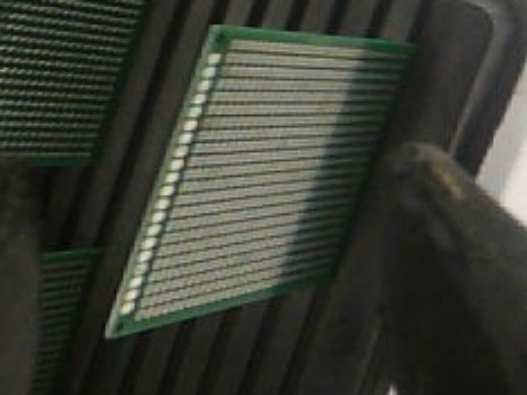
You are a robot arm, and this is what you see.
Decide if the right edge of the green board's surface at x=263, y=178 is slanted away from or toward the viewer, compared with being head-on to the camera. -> Away.
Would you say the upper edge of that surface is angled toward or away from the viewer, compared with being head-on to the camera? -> Toward.
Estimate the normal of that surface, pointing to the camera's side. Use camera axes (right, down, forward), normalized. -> [0.77, 0.42, -0.48]
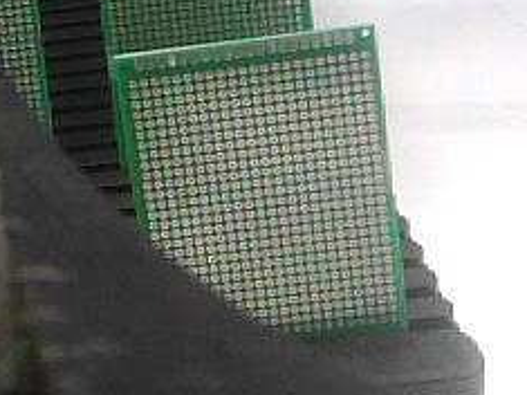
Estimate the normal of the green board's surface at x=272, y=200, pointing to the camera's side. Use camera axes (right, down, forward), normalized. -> [0.25, 0.43, -0.87]
